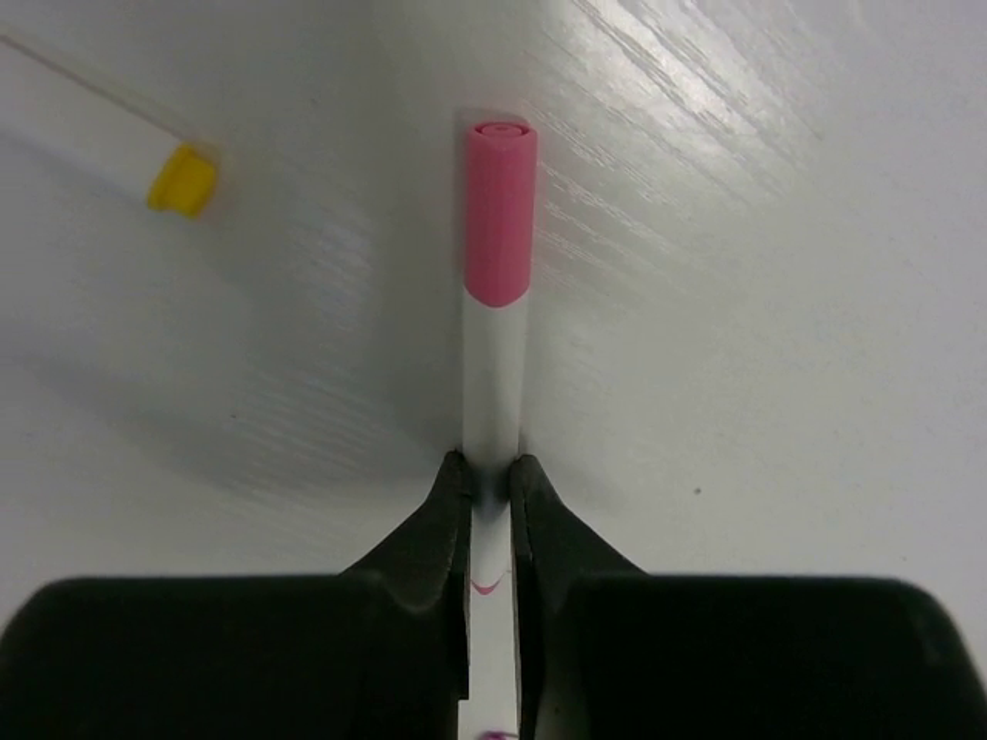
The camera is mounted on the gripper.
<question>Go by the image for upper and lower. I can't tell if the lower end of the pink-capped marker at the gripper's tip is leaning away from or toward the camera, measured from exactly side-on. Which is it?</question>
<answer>Away from the camera</answer>
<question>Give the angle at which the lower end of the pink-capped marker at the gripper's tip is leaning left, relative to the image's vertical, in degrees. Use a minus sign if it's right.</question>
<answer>2</answer>
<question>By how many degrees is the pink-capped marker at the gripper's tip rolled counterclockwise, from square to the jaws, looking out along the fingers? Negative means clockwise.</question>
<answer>-2</answer>
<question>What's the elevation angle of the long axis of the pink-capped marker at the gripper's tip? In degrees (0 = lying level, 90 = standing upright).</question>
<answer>1°</answer>
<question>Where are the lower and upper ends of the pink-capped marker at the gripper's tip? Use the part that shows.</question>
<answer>(x=488, y=594) and (x=502, y=121)</answer>
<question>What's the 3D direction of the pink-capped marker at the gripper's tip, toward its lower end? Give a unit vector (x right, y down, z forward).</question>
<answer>[-0.02, 0.82, 0.57]</answer>
